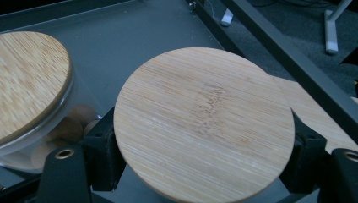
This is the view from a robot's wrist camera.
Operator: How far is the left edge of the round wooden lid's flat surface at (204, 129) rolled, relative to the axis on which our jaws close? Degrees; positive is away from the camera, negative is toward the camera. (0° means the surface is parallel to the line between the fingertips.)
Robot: 1
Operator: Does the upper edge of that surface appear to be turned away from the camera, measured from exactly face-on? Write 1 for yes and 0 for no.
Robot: 1
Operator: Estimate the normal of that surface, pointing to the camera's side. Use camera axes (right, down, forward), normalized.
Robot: (-0.01, -0.46, -0.89)
